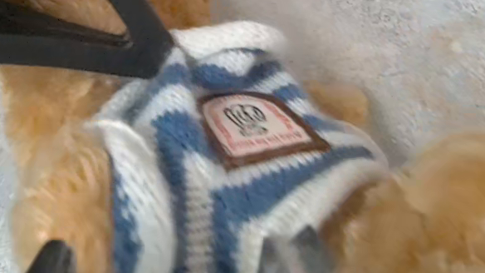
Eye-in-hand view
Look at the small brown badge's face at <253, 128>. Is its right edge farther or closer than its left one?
Farther.

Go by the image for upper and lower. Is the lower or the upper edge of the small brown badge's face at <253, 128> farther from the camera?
Upper.

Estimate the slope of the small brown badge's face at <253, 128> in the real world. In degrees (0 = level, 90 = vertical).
35 degrees.

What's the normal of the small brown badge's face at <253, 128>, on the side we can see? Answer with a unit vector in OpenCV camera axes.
(0.26, -0.77, -0.59)

